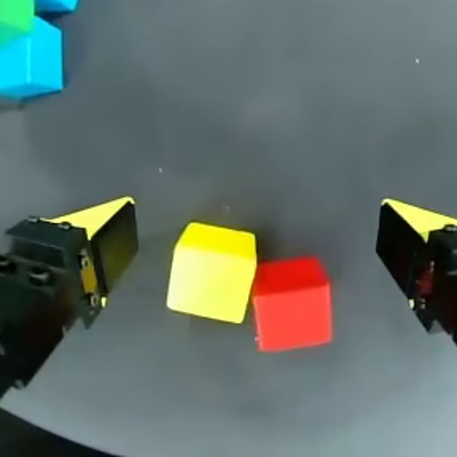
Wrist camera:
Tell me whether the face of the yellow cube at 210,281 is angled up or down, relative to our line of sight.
Down.
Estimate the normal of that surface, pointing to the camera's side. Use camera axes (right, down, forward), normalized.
[-0.05, 0.32, -0.95]
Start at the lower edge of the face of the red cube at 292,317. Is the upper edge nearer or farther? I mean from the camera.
Nearer.
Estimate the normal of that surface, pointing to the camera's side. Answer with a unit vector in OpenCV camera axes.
[-0.04, 0.33, -0.94]
